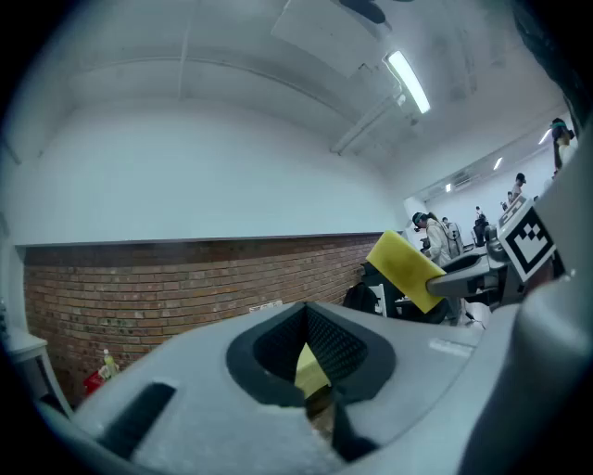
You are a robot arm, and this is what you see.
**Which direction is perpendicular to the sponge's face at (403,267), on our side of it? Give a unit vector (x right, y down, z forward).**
x=-0.75, y=0.07, z=-0.66

